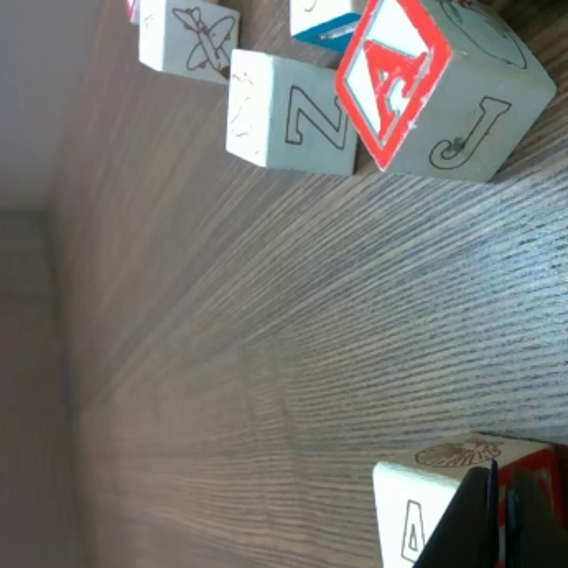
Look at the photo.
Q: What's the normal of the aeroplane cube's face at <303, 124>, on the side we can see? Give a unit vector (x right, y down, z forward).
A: (0.38, 0.40, -0.83)
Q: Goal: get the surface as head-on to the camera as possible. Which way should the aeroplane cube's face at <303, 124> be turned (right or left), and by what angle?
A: Turn it left by 24°
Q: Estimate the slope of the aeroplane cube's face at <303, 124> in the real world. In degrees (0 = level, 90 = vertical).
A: 89°
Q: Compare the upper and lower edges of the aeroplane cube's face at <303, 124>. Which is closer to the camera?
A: Upper
